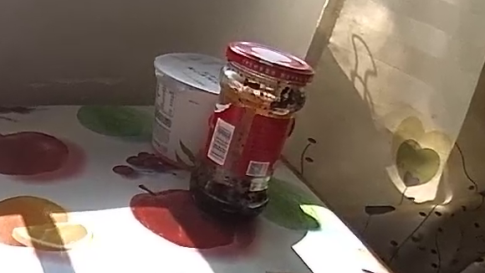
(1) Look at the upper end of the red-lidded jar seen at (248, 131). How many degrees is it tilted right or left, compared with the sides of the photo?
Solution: right by 18 degrees
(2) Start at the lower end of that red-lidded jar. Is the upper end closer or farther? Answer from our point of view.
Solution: closer
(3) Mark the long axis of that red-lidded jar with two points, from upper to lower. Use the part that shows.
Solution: (275, 48) and (220, 215)
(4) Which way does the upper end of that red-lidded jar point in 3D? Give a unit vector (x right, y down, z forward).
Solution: x=0.29, y=-0.89, z=-0.35
